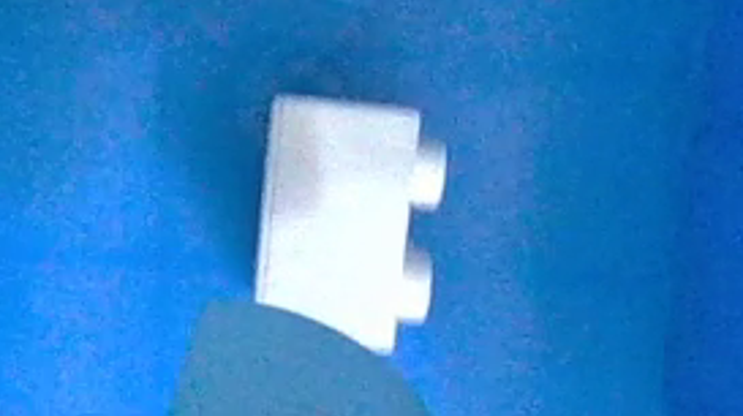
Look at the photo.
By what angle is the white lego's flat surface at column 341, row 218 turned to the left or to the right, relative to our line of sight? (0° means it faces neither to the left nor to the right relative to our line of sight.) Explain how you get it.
Normal (right, down, forward): [0.11, 0.12, -0.99]
Result: to the right by 5°

